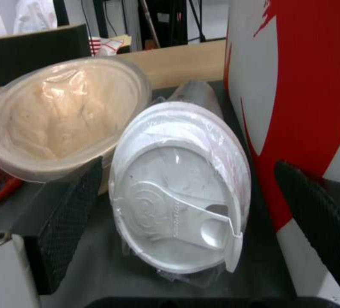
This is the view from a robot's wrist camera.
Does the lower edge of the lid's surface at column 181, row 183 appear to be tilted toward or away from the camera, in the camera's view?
Away

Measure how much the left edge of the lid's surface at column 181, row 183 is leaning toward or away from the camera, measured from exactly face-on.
6° away

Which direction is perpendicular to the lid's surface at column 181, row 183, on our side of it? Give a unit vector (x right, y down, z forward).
x=-0.15, y=0.38, z=-0.91

